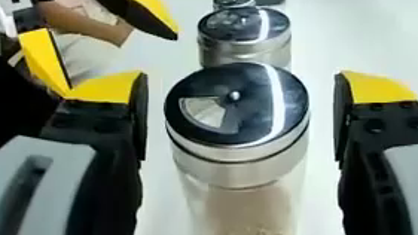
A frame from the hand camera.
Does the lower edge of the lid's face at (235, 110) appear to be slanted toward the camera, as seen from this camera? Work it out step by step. Normal (right, down, forward): [-0.14, -0.66, -0.74]
Result: yes
